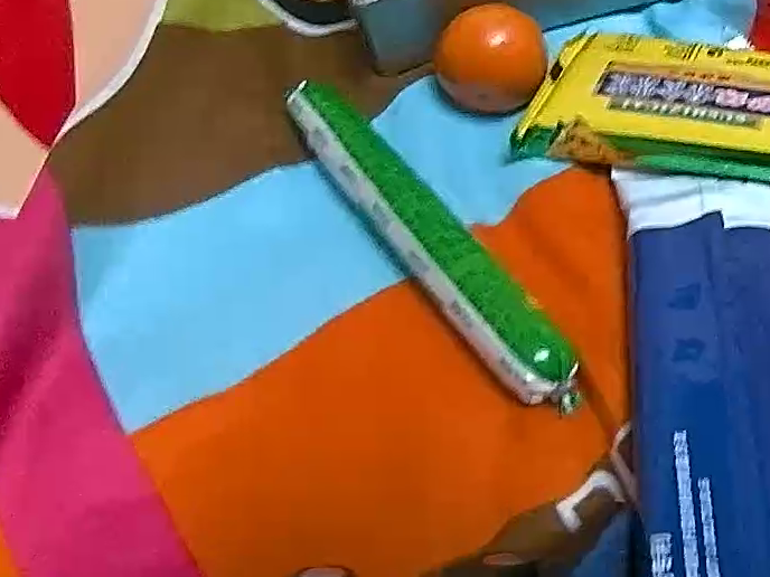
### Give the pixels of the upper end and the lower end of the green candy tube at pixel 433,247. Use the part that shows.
296,86 and 579,403

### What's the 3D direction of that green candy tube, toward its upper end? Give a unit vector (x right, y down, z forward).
(-0.50, -0.59, 0.63)

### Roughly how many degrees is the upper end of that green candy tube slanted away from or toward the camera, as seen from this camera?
away by 42°

